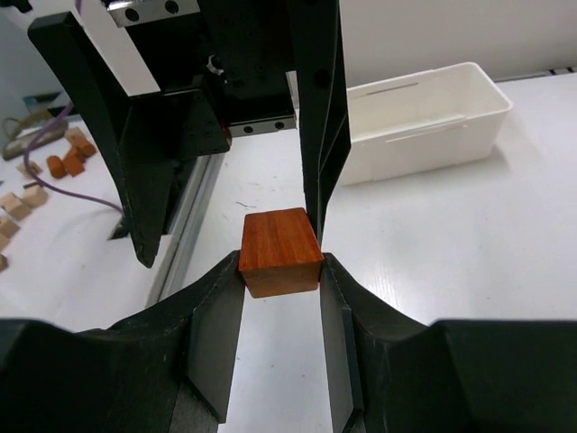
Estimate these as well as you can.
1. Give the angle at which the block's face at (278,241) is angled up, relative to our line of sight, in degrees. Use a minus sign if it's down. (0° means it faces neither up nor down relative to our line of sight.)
60
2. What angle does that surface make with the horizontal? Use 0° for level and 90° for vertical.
24°
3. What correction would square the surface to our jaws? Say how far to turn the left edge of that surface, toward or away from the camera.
turn it toward the camera by 5°
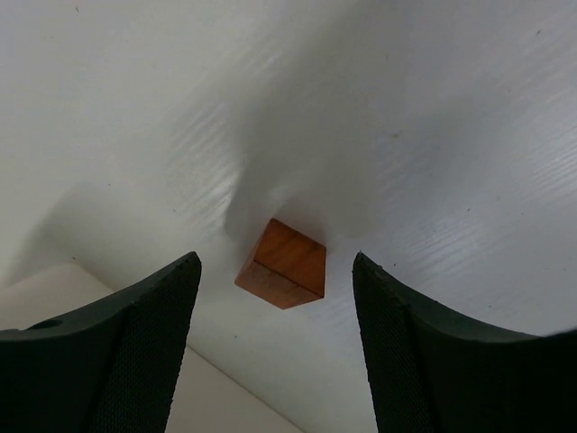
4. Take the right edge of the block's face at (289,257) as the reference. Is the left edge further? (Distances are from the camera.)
no
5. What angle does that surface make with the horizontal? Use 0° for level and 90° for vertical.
66°
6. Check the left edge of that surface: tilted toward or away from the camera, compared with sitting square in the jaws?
toward
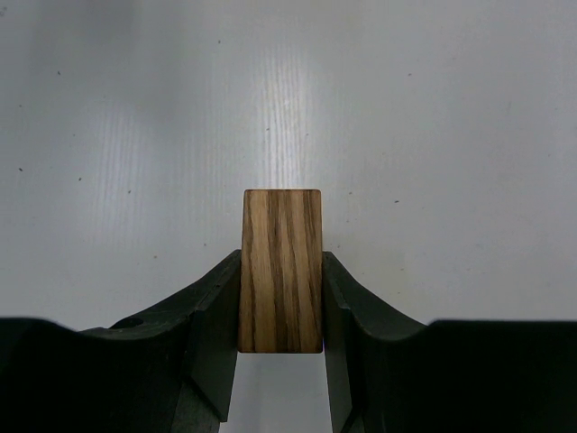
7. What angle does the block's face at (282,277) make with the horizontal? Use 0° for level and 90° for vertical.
7°
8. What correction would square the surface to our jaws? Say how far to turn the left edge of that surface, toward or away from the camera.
turn it away from the camera by 2°
